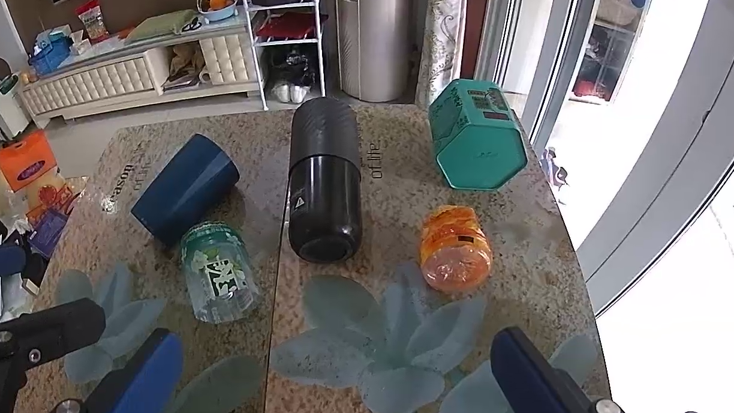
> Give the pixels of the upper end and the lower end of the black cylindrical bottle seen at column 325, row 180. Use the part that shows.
column 328, row 97 and column 323, row 263
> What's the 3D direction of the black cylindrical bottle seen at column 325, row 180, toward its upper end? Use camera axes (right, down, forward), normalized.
(-0.03, -0.85, 0.52)
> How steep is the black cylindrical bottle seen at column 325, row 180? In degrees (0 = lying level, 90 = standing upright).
8°
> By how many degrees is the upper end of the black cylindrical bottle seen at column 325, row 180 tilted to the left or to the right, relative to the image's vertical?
2° to the right
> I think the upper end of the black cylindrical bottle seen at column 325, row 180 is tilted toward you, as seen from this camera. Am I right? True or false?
false
